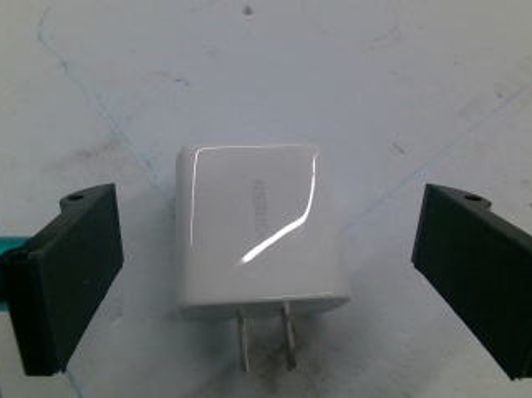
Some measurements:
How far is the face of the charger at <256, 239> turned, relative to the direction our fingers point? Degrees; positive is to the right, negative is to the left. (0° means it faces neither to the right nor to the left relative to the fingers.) 5
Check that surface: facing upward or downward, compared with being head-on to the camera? upward
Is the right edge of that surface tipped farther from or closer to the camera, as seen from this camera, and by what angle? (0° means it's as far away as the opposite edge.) 7° farther from the camera
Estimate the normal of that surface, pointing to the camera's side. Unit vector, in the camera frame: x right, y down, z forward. x=0.13, y=-0.44, z=-0.89
